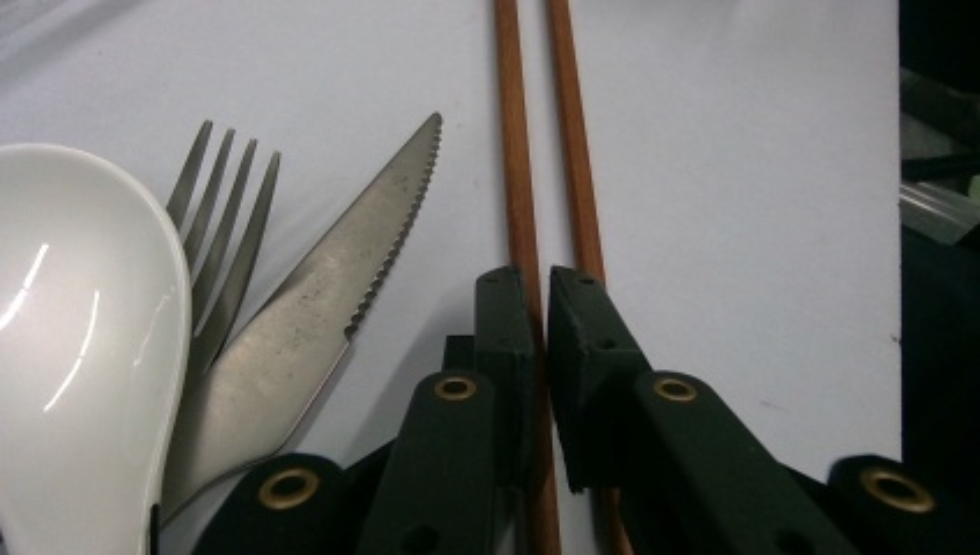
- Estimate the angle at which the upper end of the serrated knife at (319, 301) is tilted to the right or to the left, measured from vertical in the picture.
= right by 35 deg
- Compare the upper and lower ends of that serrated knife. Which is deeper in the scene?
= upper
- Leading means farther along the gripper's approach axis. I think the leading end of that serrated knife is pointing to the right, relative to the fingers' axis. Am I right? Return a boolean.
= true
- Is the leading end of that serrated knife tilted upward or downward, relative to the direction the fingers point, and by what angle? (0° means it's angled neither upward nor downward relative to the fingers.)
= up by 37 deg
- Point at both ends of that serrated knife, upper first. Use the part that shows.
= (447, 121) and (165, 519)
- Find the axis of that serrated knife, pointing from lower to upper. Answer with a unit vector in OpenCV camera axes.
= x=0.38, y=-0.76, z=0.53
